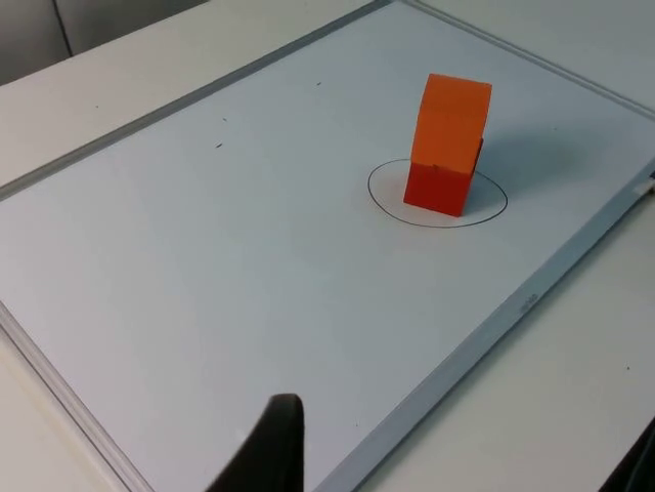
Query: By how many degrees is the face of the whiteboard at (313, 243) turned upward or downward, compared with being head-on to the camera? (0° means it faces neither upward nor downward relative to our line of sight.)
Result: 43 degrees up.
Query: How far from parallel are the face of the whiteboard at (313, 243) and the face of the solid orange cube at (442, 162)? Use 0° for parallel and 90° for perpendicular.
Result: 89 degrees.
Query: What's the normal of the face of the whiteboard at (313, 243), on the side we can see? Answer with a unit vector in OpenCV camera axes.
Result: (0.01, -0.67, -0.74)
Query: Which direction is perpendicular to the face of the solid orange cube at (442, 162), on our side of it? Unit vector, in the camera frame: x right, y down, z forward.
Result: (-0.33, 0.69, -0.65)
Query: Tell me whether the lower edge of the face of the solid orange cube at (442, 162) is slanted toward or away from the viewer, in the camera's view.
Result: Away.
